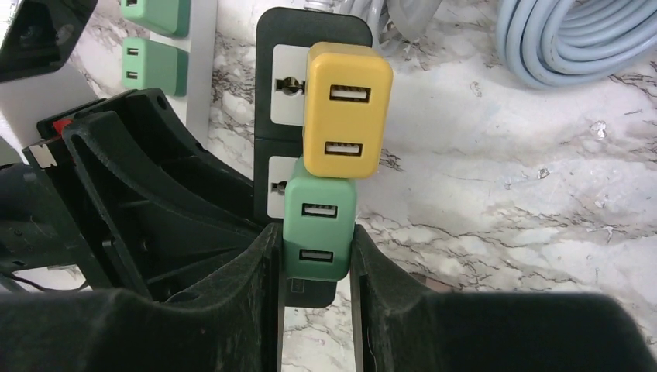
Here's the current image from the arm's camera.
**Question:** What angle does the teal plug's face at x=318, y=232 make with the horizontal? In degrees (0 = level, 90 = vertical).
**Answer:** 16°

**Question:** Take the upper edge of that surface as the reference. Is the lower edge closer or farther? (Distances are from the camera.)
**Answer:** Farther

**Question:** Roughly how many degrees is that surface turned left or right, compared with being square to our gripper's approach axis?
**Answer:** 6° left

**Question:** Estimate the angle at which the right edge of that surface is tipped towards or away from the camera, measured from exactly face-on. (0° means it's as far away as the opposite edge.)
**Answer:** 7° towards

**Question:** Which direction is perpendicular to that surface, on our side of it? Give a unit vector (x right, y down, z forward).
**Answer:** [-0.09, 0.25, -0.96]

